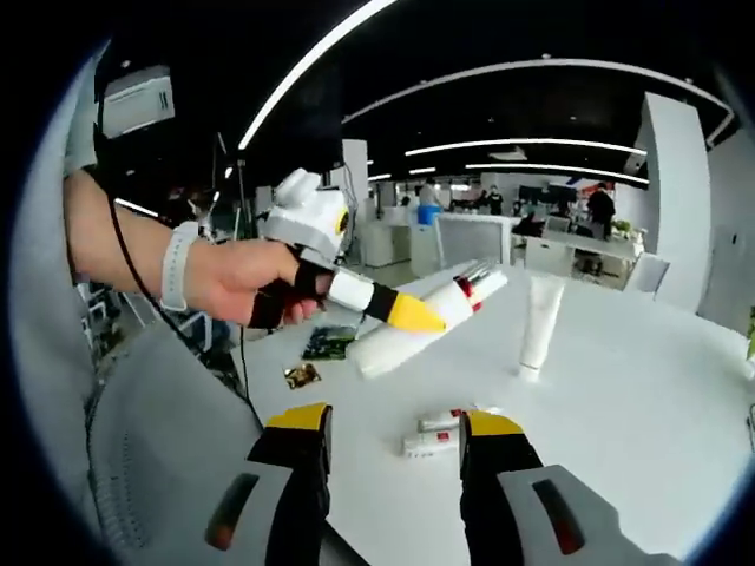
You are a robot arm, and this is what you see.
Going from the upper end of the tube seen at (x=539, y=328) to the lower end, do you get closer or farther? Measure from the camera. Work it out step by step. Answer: Ends: lower (x=525, y=379); upper (x=548, y=275)
Axis, upper to lower (right, down, forward): [0.04, 0.96, 0.26]
Result: farther
